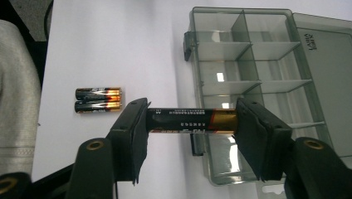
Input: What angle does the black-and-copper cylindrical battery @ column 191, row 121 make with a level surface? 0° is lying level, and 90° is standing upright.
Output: 5 degrees.
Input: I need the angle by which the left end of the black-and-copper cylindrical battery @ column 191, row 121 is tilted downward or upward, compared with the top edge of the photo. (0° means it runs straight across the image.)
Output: Upward by 1 degree.
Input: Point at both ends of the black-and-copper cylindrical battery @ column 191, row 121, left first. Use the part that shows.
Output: column 146, row 120 and column 237, row 121
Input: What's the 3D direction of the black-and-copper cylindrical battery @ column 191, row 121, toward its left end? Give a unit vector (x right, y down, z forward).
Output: (-1.00, -0.01, 0.01)
